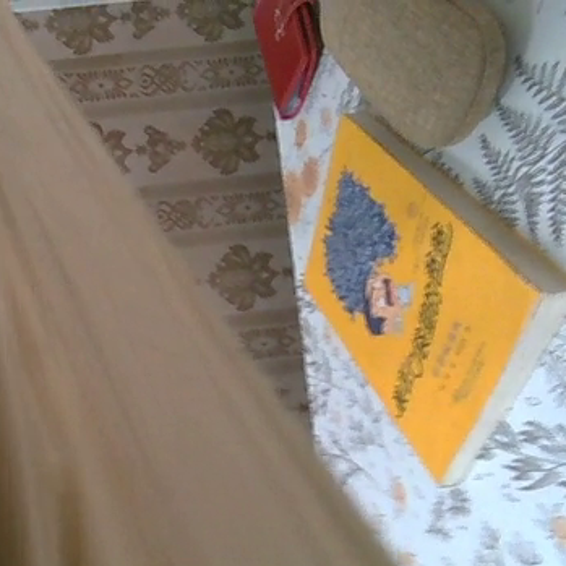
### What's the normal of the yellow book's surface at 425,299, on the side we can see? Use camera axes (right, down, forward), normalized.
[-0.93, 0.12, -0.36]

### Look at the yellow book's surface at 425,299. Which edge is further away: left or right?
Left

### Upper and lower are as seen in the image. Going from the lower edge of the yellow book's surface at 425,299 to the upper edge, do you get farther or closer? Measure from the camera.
Closer

